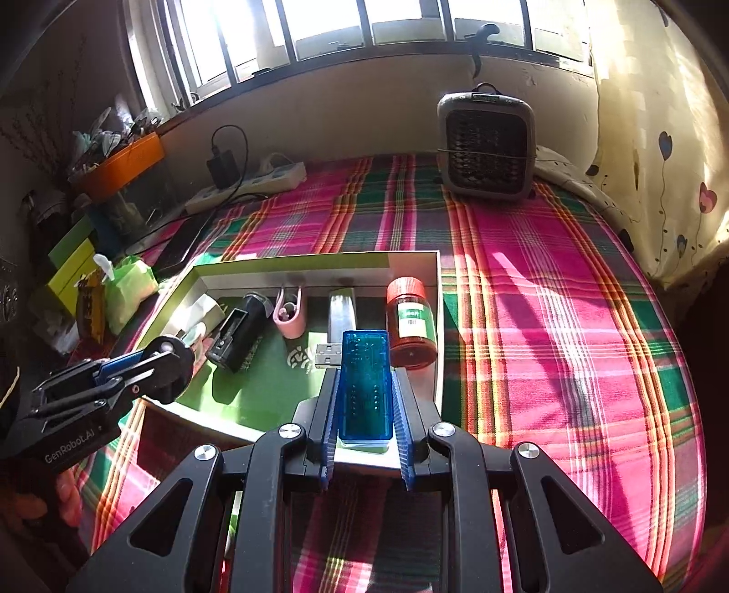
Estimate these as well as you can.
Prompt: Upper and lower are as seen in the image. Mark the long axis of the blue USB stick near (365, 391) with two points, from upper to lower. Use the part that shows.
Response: (366, 329) and (364, 452)

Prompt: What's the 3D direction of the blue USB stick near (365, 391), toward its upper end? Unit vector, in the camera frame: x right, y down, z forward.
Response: [0.01, -0.83, 0.56]

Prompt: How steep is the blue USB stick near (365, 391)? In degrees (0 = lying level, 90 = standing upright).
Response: 10 deg

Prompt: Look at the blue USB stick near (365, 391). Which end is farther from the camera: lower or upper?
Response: upper

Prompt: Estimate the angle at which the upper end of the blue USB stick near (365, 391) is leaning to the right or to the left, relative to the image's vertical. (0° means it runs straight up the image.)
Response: right by 1 deg

